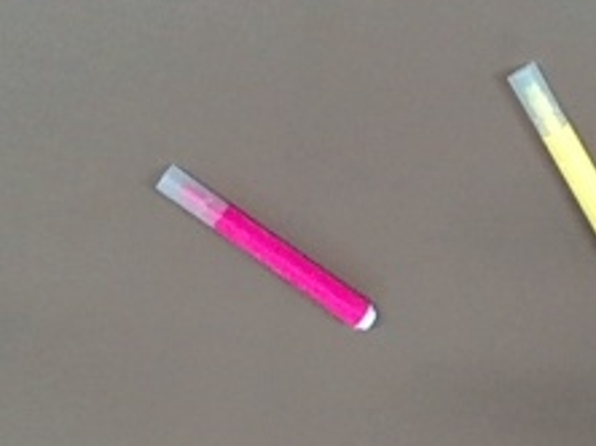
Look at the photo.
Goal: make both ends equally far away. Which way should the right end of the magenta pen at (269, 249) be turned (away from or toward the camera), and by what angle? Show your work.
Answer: Ends: right (374, 322); left (162, 175)
Axis, left to right (right, down, forward): [0.82, 0.57, 0.00]
Result: turn it away from the camera by 1 degree
